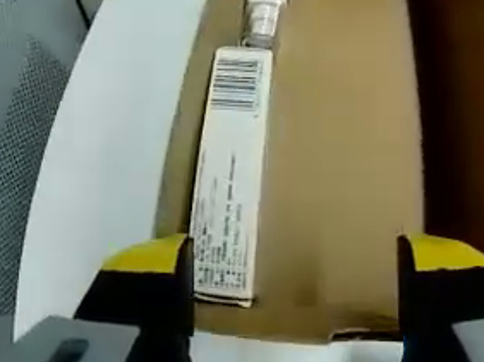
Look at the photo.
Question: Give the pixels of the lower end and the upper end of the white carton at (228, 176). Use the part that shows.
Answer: (217, 304) and (245, 47)

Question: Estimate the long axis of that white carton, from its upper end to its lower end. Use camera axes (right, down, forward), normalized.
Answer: (-0.10, 0.97, -0.23)

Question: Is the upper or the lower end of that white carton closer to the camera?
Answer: the lower end

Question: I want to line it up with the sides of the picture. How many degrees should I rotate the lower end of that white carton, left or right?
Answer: turn it 6 degrees right

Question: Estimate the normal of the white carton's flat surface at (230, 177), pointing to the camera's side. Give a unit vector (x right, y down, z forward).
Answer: (-0.08, -0.24, -0.97)

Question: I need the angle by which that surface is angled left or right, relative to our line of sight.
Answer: 7 degrees left

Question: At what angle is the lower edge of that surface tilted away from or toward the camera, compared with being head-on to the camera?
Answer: 14 degrees toward the camera

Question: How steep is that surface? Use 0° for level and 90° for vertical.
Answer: 2 degrees

